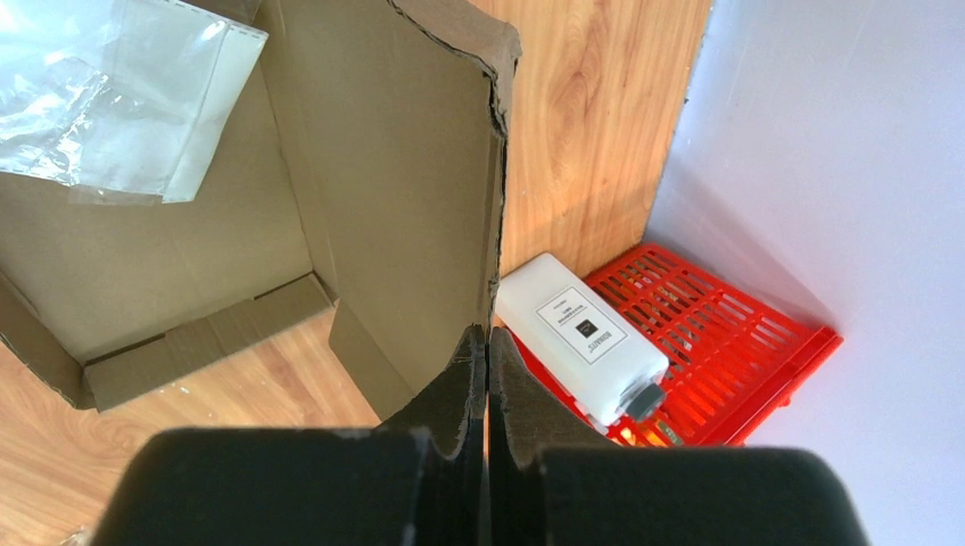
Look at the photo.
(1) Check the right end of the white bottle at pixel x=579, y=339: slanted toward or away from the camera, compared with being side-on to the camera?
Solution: Toward.
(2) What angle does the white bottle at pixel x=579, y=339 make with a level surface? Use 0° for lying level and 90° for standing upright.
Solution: 89 degrees.
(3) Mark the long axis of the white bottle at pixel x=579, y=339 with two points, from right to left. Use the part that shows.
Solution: x=653, y=411 and x=510, y=272
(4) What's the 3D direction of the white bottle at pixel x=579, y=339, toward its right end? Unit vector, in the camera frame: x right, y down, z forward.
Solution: x=0.60, y=0.61, z=-0.52
